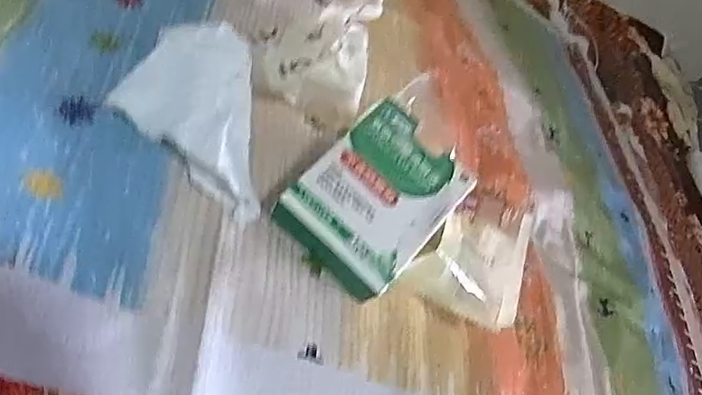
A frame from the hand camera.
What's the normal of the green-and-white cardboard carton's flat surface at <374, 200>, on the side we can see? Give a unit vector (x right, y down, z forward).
[0.33, -0.36, -0.87]
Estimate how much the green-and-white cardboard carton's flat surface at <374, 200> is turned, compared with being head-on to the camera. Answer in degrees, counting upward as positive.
23
